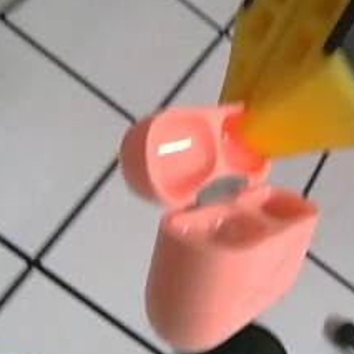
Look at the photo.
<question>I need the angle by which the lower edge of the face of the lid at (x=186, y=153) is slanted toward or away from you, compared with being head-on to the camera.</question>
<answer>0 deg</answer>
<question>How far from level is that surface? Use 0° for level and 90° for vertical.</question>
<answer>39 deg</answer>
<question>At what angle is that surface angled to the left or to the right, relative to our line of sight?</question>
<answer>to the right by 55 deg</answer>
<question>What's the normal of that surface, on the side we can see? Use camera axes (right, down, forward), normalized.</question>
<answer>(0.81, 0.02, -0.59)</answer>
